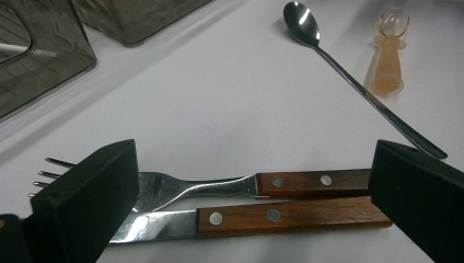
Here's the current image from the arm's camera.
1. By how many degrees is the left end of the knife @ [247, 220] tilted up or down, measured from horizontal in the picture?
4° down.
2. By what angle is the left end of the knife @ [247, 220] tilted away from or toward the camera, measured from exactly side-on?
7° toward.
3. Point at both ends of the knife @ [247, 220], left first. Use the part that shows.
[112, 229] and [387, 209]
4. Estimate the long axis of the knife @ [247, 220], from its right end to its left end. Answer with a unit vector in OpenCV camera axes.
[-1.00, 0.05, -0.05]
